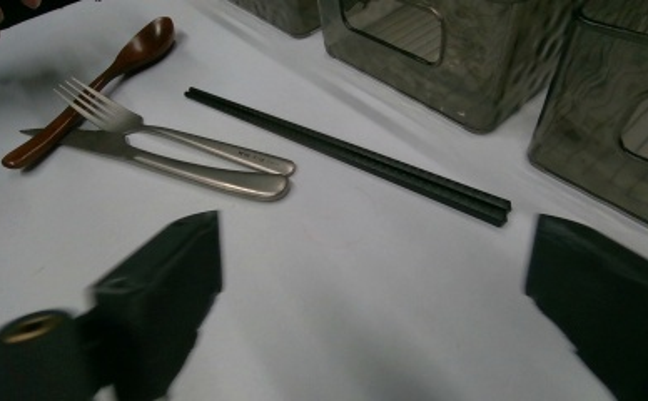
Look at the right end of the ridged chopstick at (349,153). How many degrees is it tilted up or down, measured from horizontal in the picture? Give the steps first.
Ends: right (508,215); left (186,90)
Result: 21 degrees down

